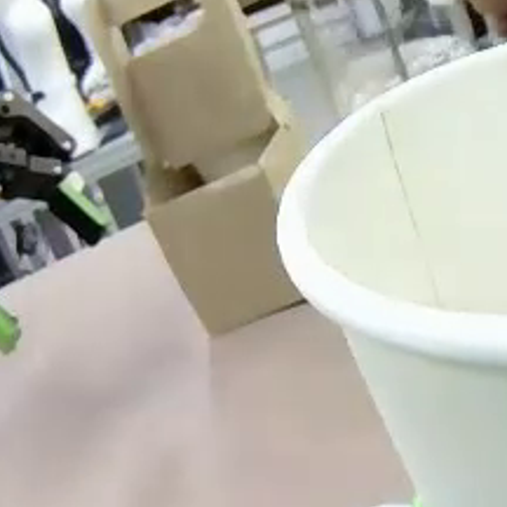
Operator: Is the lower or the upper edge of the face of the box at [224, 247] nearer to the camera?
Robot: Upper
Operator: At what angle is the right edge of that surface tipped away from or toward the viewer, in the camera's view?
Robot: 7 degrees toward
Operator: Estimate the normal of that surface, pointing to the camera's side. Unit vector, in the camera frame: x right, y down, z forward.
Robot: (-0.08, 0.39, -0.92)
